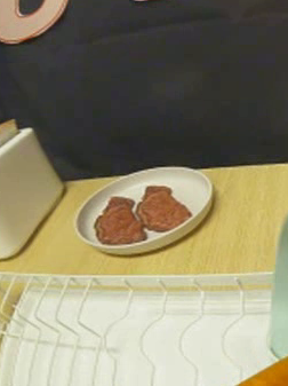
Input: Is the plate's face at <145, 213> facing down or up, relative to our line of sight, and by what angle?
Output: Up by 56 deg
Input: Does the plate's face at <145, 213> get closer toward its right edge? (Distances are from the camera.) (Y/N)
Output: Y
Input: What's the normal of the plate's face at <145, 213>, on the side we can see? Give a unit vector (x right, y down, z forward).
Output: x=-0.27, y=-0.83, z=-0.49
